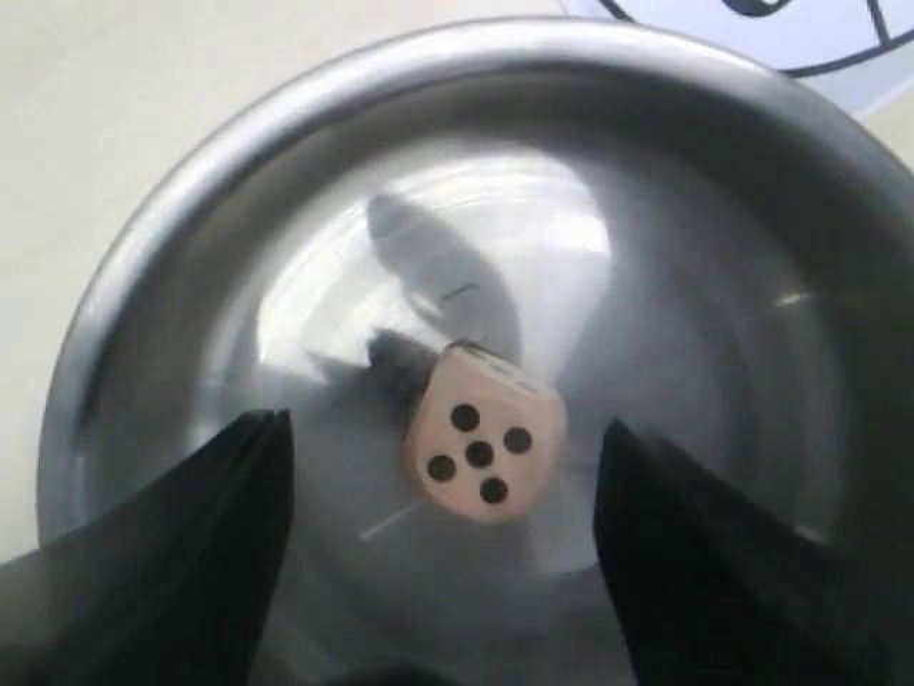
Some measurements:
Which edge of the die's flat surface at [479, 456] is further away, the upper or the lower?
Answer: Lower
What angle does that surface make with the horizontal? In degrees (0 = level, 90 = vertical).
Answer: 2°
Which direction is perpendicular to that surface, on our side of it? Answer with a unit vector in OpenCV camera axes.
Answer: x=0.00, y=0.14, z=-0.99
